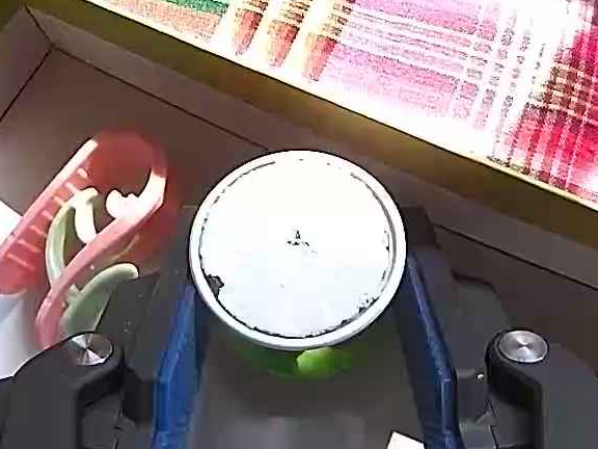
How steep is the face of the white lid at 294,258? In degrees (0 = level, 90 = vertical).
3°
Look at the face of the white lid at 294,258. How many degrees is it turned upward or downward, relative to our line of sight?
up by 18°
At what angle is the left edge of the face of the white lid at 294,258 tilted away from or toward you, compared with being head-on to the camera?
away by 4°
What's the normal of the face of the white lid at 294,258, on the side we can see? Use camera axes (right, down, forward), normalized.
[-0.06, -0.36, -0.93]
